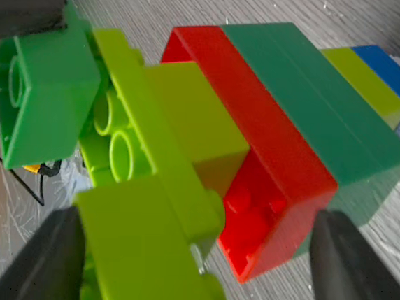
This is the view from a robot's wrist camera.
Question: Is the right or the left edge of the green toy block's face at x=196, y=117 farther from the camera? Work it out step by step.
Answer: Normal (right, down, forward): (0.33, -0.60, -0.73)
Result: the right edge

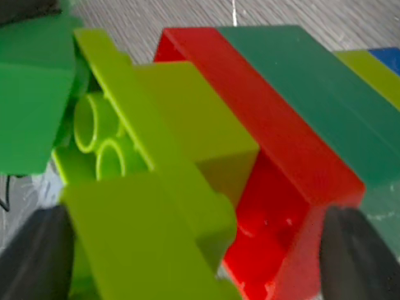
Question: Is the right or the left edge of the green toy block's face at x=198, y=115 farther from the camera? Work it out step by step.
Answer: Normal (right, down, forward): (0.28, -0.76, -0.58)
Result: the right edge

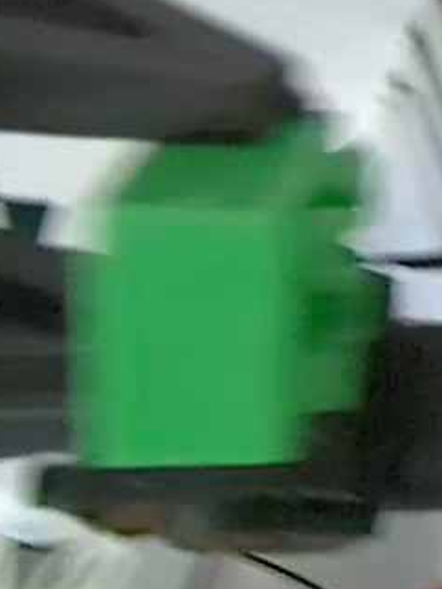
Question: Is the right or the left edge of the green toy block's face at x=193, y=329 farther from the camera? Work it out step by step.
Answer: Normal (right, down, forward): (-0.27, 0.44, -0.86)
Result: the left edge

